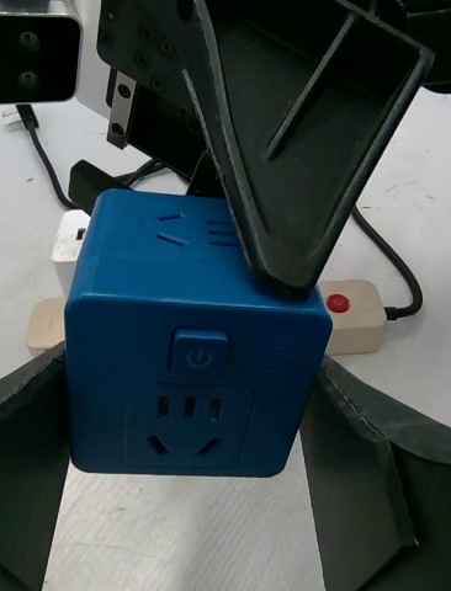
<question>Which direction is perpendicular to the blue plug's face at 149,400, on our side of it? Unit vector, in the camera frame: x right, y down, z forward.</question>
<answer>x=0.07, y=0.53, z=-0.85</answer>
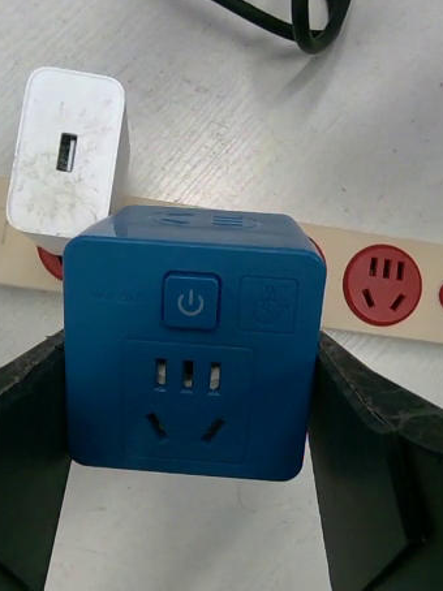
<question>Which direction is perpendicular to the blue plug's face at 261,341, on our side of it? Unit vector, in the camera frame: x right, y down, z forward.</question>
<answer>x=-0.04, y=0.29, z=-0.96</answer>
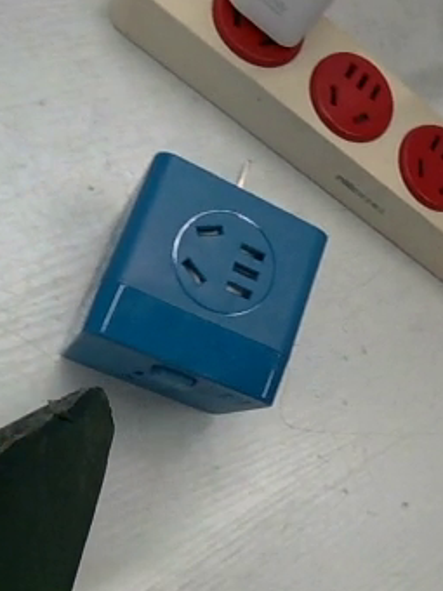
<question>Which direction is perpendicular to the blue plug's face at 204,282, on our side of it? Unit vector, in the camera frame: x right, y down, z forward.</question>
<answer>x=0.33, y=-0.18, z=-0.93</answer>
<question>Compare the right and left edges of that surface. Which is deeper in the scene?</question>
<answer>The right edge.</answer>
